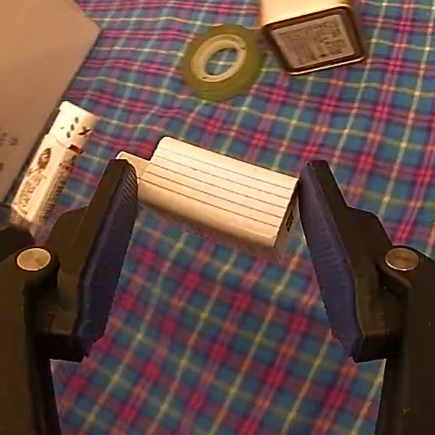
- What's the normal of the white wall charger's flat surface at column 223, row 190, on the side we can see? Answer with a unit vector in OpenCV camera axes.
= (-0.20, -0.30, -0.93)
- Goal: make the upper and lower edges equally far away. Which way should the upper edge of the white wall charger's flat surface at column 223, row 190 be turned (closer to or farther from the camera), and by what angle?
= Turn it 21° closer to the camera
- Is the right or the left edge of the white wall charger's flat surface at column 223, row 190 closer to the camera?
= Right
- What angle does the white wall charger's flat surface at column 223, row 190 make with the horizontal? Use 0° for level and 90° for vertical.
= 15°
